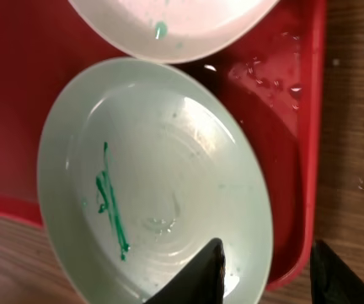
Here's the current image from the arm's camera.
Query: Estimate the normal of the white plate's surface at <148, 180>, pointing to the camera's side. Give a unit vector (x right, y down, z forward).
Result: (-0.58, 0.23, -0.78)
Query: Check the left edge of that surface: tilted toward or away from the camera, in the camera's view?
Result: Away.
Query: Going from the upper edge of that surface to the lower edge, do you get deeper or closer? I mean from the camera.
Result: Deeper.
